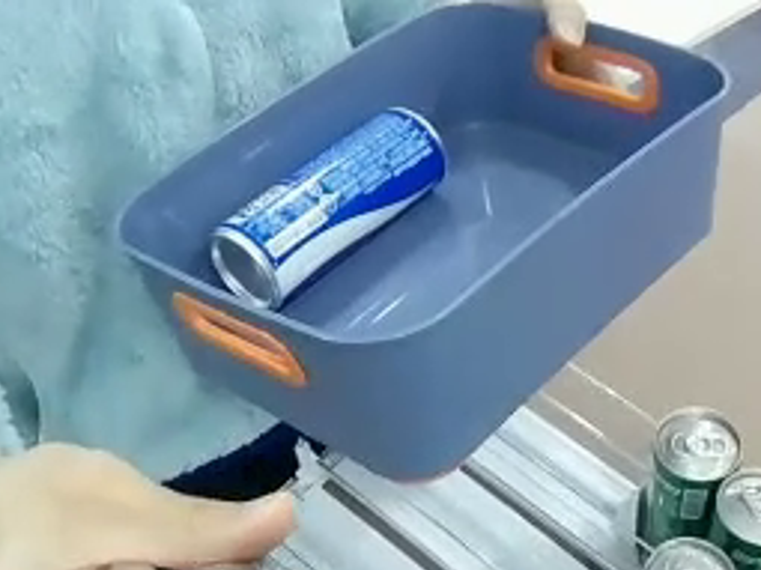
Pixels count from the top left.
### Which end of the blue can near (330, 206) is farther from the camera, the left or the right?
The right end.

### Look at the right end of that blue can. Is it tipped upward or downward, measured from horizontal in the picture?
Upward.

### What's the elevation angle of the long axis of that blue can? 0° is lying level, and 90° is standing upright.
1 deg.

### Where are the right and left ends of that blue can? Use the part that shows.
(434, 130) and (228, 286)

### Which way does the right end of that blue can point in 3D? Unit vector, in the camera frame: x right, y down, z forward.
[0.67, -0.57, 0.48]

